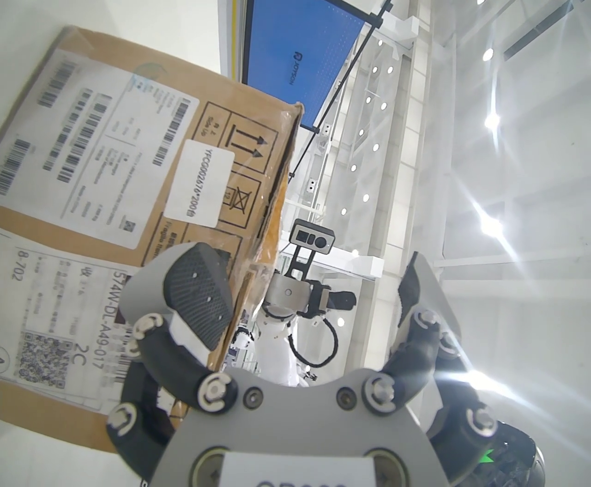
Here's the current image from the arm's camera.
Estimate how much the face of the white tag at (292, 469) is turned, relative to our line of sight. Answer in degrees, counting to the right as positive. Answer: -2
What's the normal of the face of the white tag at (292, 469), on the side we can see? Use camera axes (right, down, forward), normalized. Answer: [-0.02, -0.82, -0.57]
